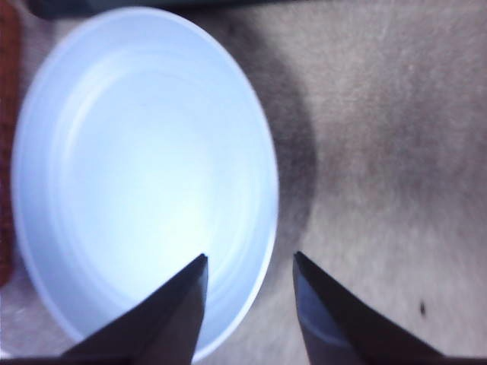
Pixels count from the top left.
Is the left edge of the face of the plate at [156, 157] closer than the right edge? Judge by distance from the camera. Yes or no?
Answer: no
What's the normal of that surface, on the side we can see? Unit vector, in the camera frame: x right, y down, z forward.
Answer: (-0.46, 0.03, -0.89)
